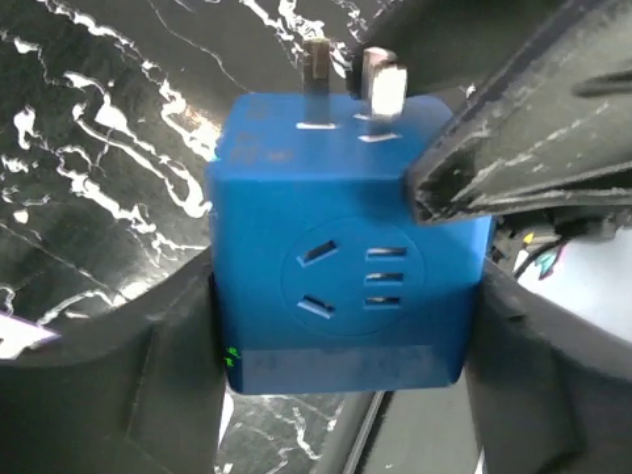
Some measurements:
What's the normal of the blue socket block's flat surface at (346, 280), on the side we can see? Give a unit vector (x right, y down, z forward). (0.03, 0.50, -0.86)
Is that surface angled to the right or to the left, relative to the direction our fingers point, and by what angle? 6 degrees right.
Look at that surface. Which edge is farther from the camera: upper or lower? Lower.
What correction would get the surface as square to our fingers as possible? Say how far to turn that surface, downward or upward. Turn it 24 degrees down.
